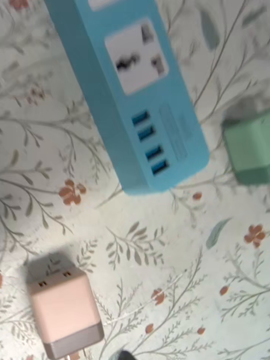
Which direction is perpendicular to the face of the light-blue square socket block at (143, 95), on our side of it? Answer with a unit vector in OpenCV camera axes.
(0.52, -0.08, -0.85)
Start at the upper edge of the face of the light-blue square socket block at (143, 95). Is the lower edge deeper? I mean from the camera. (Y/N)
N
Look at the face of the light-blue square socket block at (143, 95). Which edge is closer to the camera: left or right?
The left edge.
